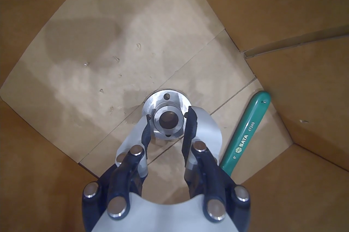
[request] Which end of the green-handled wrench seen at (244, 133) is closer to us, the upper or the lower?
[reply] Upper
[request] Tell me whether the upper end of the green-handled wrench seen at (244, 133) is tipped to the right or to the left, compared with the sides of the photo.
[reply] Right
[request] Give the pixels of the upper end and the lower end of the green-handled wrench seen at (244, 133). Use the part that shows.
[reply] (265, 91) and (223, 171)
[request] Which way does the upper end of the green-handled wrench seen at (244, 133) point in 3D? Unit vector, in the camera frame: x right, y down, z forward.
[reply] x=0.35, y=-0.91, z=-0.22
